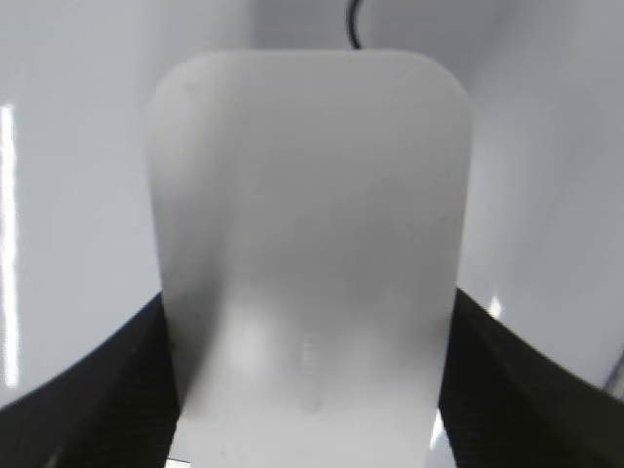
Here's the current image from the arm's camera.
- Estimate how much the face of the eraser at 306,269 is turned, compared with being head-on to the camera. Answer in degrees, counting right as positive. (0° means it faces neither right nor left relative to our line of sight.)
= -1
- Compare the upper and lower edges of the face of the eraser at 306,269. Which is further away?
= the lower edge
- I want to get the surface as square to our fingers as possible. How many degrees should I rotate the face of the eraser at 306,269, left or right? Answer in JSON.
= {"turn": "right", "degrees": 2}
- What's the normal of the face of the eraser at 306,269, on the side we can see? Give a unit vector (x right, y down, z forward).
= (0.00, 0.39, -0.92)
